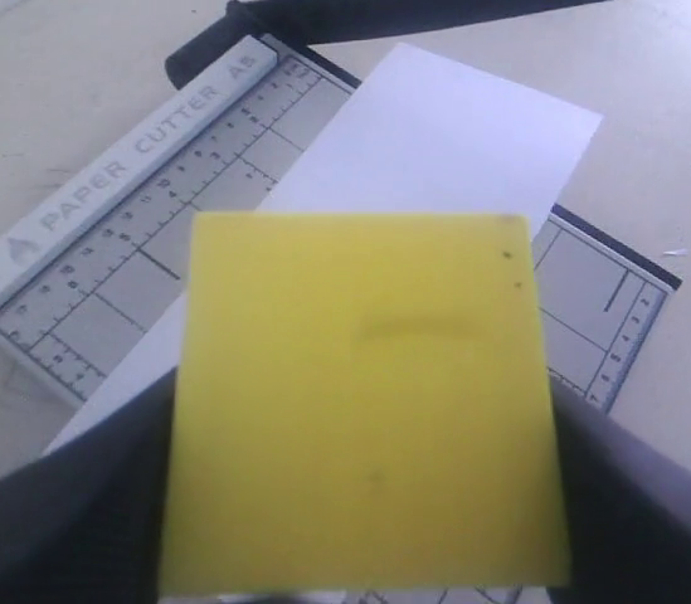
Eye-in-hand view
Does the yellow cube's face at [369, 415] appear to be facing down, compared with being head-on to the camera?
no
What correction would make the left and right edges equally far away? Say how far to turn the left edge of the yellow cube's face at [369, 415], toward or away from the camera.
turn it away from the camera by 2 degrees
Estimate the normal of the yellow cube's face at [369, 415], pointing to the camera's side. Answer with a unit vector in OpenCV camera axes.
x=0.01, y=-0.33, z=-0.94
